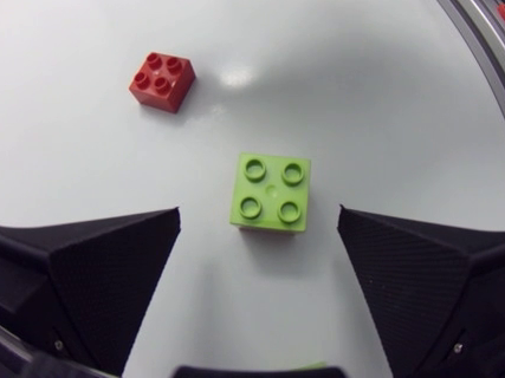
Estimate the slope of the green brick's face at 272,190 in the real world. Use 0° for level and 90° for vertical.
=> 0°
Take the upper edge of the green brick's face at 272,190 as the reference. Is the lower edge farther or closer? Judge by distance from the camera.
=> closer
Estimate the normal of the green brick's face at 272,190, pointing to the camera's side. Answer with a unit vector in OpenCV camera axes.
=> [-0.05, -0.19, -0.98]
